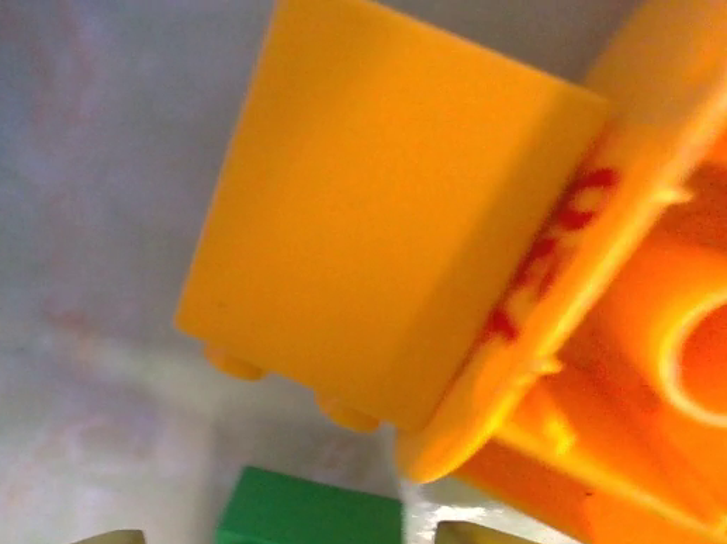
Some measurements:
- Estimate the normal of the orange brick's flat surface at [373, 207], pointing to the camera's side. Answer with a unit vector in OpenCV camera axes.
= [-0.08, 0.23, -0.97]
